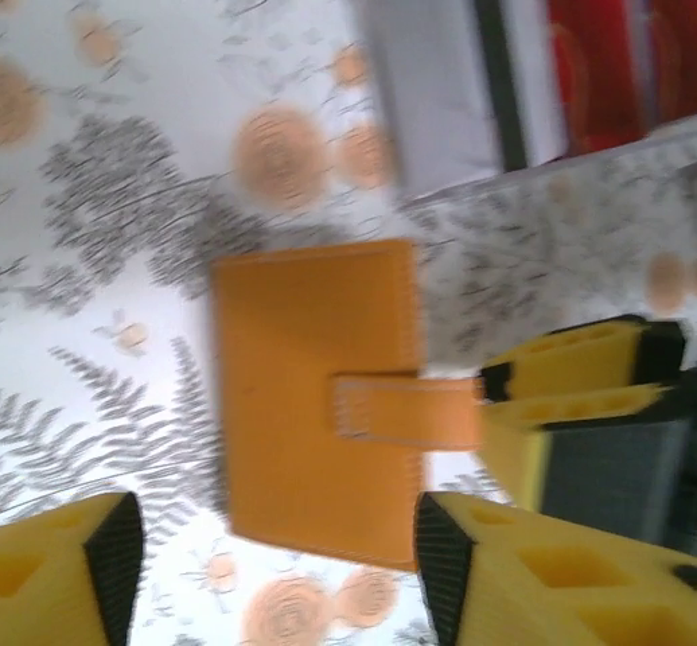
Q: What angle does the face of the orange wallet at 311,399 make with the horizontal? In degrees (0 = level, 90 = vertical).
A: 52 deg
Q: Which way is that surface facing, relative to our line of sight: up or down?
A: down
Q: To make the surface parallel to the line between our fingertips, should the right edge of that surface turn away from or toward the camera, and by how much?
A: turn it away from the camera by 29 deg
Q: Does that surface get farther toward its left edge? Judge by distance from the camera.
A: yes
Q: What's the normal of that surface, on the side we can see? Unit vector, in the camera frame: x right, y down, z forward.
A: [-0.36, 0.07, -0.93]
